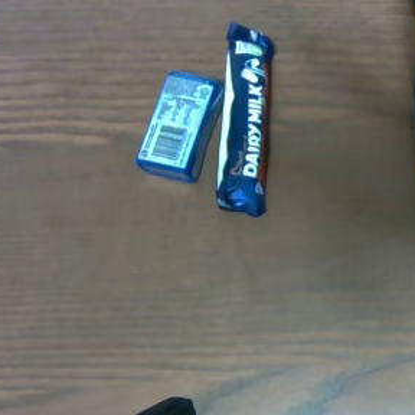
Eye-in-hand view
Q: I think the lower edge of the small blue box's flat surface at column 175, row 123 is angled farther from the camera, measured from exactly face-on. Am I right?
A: No
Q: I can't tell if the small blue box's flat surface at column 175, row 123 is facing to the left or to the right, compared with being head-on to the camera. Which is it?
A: Left
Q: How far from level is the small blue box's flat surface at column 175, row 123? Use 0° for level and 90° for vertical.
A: 0 degrees
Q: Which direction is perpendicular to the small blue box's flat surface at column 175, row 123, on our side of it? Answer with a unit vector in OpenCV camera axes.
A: x=-0.32, y=-0.30, z=-0.90
